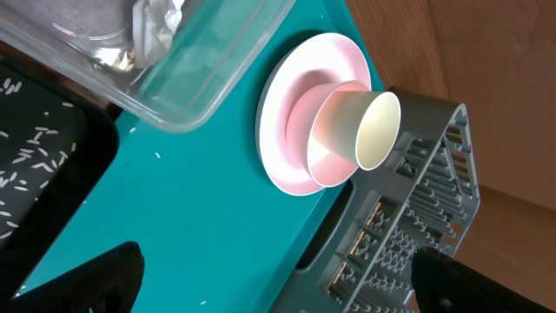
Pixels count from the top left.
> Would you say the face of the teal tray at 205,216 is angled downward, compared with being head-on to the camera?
Yes
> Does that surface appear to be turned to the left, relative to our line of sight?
No
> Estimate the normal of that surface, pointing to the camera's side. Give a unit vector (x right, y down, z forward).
x=0.65, y=0.32, z=-0.70
